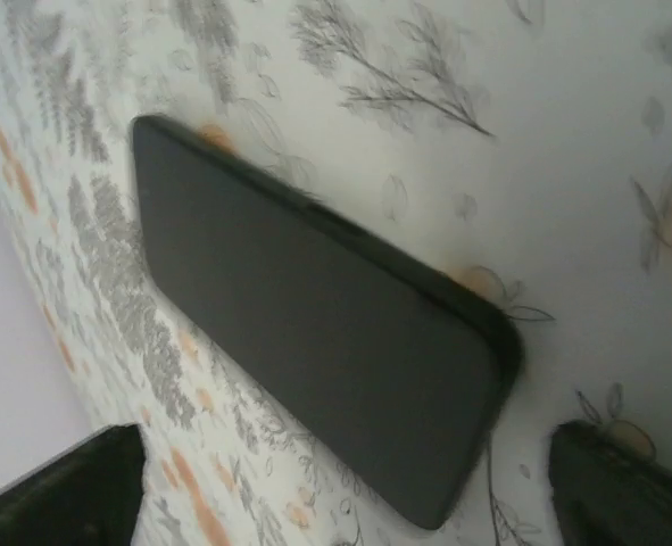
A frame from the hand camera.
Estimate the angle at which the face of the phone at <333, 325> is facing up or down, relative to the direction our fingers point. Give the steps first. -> Normal (right, down, forward): x=-0.70, y=0.33, z=-0.63
Fingers: x=0.01, y=-0.42, z=0.91
Result: 1 degree down
